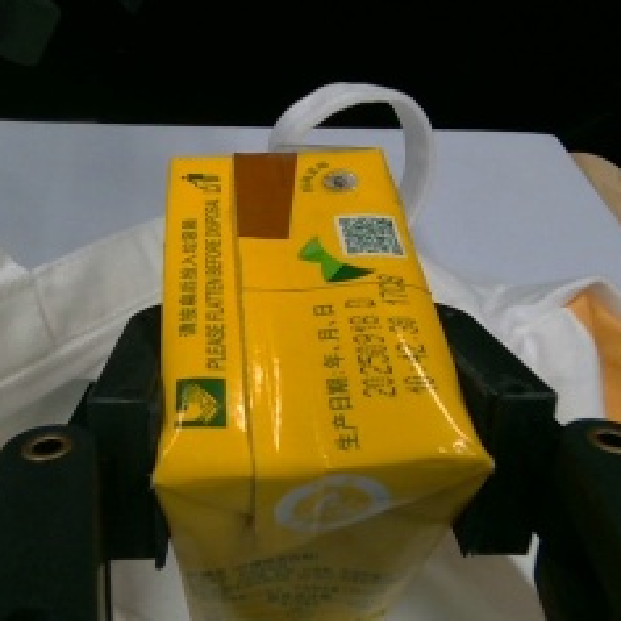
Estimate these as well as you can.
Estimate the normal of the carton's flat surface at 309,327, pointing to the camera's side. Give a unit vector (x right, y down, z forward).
x=0.16, y=-0.62, z=-0.77
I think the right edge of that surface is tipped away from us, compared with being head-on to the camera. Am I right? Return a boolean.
true
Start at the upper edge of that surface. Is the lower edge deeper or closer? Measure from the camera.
closer
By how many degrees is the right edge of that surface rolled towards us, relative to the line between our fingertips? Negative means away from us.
-4
